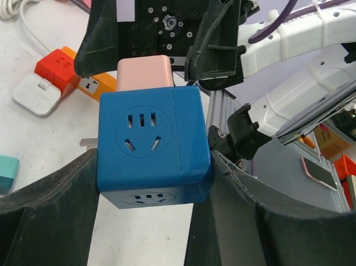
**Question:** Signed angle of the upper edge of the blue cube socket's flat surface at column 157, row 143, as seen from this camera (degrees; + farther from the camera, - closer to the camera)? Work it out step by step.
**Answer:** Normal (right, down, forward): [-0.02, -0.39, -0.92]
Result: 21

